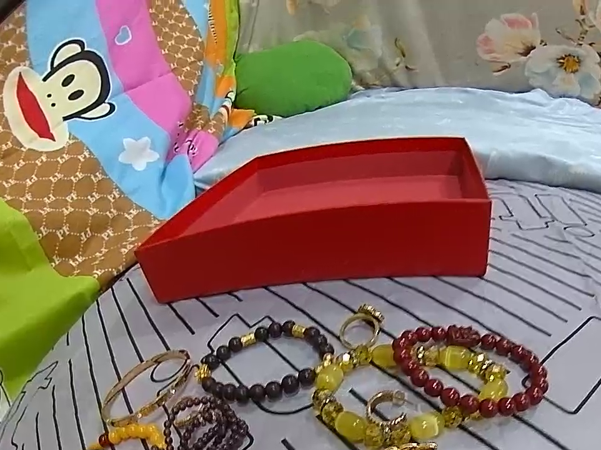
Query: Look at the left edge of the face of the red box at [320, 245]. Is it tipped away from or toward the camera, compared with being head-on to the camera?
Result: away from the camera
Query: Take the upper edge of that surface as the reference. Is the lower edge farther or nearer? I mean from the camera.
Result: farther
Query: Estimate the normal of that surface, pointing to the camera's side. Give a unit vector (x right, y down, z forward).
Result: x=-0.26, y=0.42, z=-0.87
